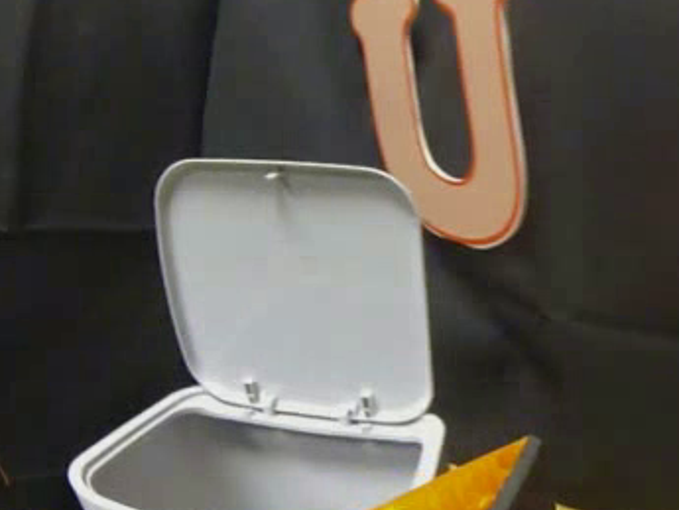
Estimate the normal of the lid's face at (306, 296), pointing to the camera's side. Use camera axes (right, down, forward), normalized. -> (-0.38, 0.22, -0.90)
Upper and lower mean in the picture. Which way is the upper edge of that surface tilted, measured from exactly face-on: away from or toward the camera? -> Toward.
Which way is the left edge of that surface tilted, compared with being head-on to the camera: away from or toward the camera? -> Away.
